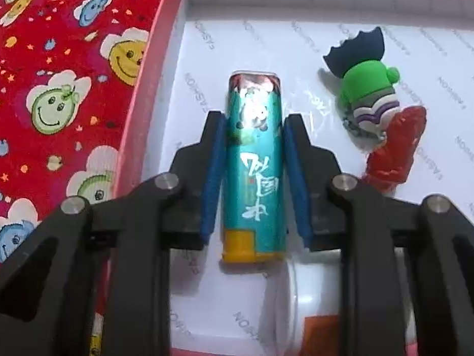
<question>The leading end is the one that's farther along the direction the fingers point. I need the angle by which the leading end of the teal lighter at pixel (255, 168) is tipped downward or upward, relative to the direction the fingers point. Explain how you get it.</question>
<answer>Ends: upper (257, 71); lower (252, 264)
Axis, lower to upper (right, down, forward): x=0.04, y=-0.98, z=0.20
Fingers: x=0.03, y=-0.64, z=0.76
Result: up by 38°</answer>
